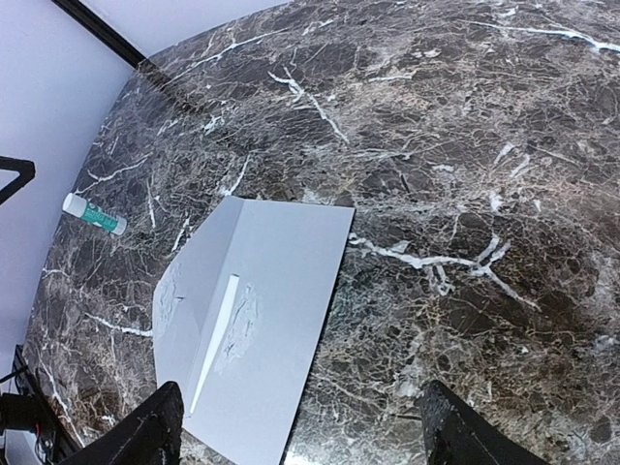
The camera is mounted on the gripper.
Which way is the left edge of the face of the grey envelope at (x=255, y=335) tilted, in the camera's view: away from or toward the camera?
Away
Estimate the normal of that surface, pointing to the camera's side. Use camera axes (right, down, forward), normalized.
x=-0.44, y=-0.35, z=-0.82
